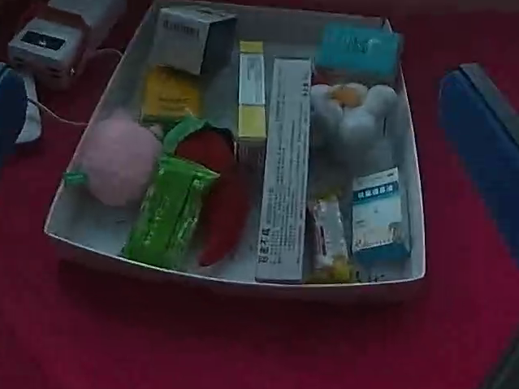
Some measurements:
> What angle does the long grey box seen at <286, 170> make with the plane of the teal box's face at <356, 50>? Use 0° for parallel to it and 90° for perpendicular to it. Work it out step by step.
Ends: upper <292, 57>; lower <277, 282>
Axis, lower to upper (right, down, forward): [0.08, -0.94, 0.33]
Other normal: [-0.12, -0.33, -0.93]
Result: 0 degrees
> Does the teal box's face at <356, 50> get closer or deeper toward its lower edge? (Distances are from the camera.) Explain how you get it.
Normal (right, down, forward): [-0.12, -0.33, -0.93]
Result: closer
